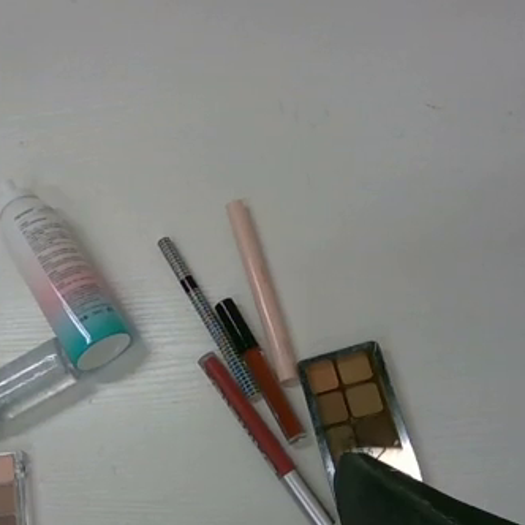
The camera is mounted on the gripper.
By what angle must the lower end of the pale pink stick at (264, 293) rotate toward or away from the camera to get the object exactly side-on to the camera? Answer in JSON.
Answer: {"turn": "away", "degrees": 21}
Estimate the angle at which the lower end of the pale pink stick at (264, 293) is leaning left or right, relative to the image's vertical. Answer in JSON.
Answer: {"direction": "right", "degrees": 18}
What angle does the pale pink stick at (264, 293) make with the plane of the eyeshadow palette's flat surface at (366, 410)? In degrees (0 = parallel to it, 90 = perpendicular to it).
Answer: 1°
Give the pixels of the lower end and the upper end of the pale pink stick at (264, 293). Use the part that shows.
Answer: (292, 383) and (234, 201)
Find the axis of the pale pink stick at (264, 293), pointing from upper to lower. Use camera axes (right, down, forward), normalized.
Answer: x=0.29, y=0.87, z=-0.39
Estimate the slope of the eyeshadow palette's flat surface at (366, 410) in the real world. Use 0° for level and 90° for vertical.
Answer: 1°
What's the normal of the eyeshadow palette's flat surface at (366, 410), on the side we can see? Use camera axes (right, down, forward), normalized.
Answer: x=-0.13, y=-0.35, z=-0.93
